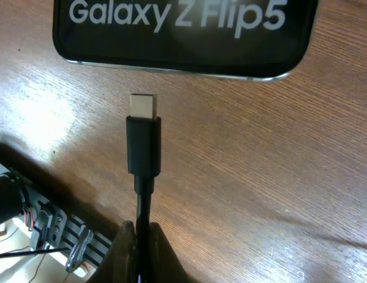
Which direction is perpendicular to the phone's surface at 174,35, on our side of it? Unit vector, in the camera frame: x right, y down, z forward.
[-0.17, 0.20, -0.97]

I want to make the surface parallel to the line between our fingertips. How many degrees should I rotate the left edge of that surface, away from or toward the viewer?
Turn it toward the viewer by 18 degrees

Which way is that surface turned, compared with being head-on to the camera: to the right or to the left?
To the left

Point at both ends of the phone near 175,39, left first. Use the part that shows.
53,32 and 307,48

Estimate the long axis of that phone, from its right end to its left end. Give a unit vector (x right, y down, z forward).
[-0.98, -0.17, 0.14]

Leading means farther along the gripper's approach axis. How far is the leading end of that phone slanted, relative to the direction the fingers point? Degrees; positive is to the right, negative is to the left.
-71

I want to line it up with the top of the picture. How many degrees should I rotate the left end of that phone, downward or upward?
Turn it downward by 3 degrees

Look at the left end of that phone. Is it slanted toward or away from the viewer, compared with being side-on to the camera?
Away from the viewer

